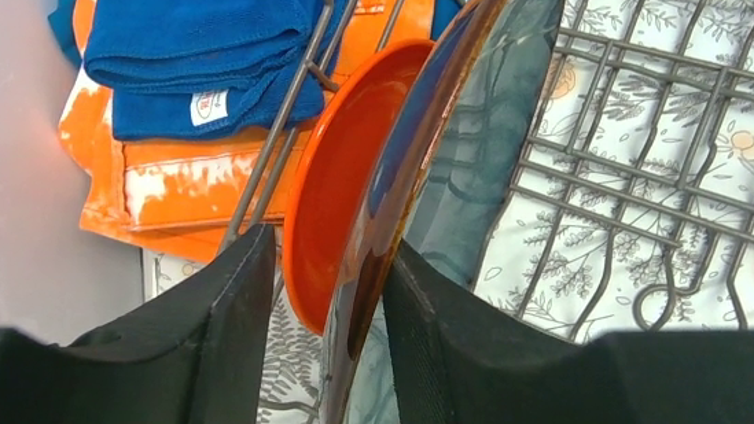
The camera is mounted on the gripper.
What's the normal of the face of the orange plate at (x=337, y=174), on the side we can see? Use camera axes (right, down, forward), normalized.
[0.77, 0.33, -0.54]
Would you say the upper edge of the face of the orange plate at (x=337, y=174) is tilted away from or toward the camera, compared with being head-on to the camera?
Toward.
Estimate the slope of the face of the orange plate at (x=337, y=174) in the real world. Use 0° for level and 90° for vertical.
72 deg.
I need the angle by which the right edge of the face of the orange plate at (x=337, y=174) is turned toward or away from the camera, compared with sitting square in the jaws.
Away by 46 deg.
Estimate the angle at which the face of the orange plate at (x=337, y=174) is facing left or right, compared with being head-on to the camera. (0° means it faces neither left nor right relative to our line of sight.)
Right by 50 deg.
